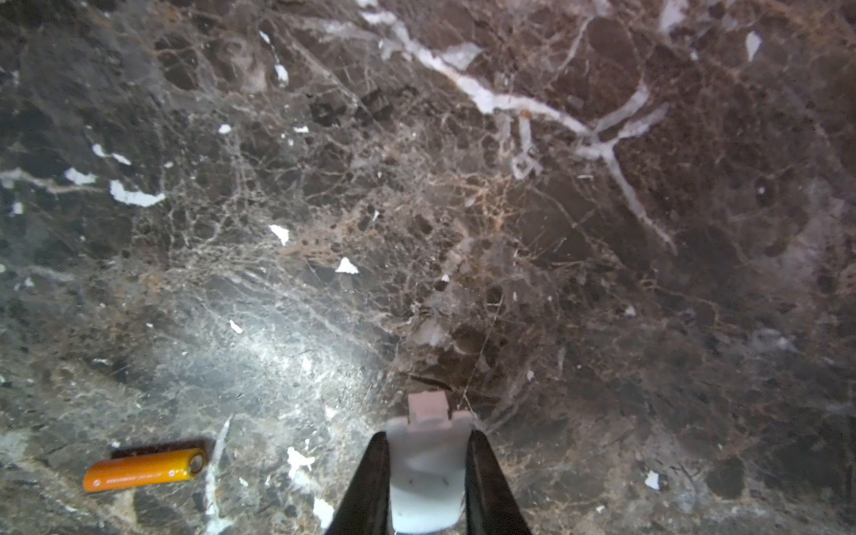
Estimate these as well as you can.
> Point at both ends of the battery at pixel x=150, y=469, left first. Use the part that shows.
x=83, y=478 and x=205, y=462
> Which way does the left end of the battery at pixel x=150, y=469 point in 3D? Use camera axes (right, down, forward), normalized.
x=-0.99, y=0.14, z=0.02
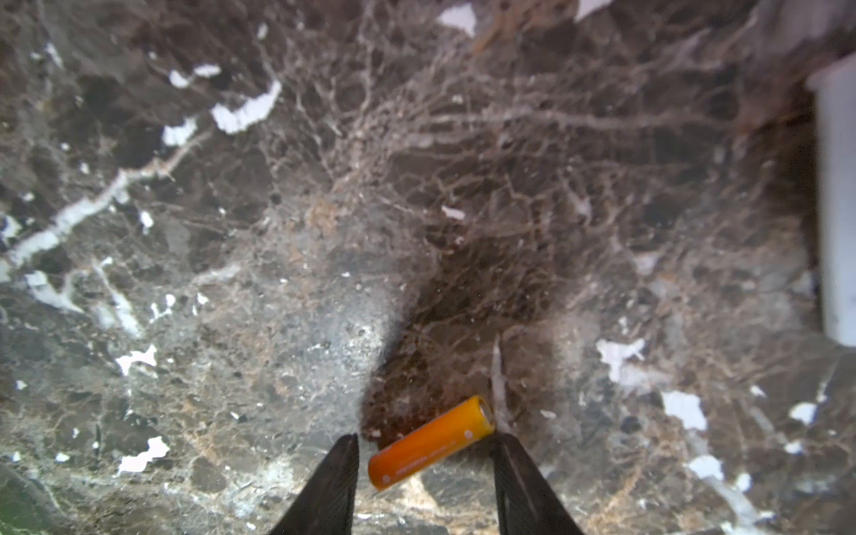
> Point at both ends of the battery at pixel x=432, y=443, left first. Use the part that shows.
x=370, y=478 and x=490, y=409
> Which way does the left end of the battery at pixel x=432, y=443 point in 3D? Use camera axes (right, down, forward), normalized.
x=-0.81, y=0.56, z=0.20
